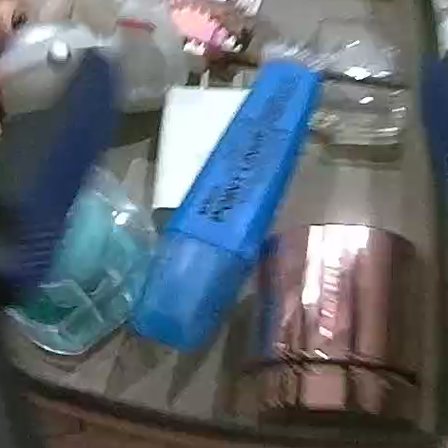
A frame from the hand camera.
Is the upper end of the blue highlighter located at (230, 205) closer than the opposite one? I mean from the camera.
Nope
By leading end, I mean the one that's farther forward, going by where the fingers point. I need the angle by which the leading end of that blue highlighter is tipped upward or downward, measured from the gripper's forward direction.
18° up
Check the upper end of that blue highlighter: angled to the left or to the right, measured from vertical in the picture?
Right
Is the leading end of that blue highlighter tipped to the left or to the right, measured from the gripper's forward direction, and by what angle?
22° right
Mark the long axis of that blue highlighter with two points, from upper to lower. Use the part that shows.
(300, 63) and (157, 342)
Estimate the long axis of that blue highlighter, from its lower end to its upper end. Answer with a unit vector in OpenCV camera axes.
x=0.40, y=-0.83, z=0.39
